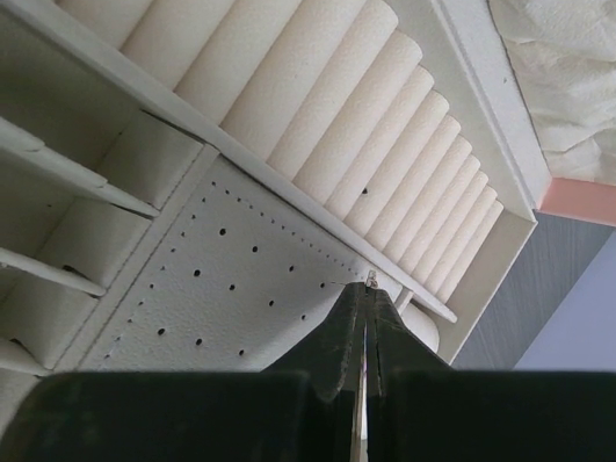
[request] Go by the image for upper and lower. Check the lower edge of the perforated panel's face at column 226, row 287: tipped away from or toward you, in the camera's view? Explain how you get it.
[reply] Normal (right, down, forward): x=0.64, y=0.35, z=-0.68
Result: away from me
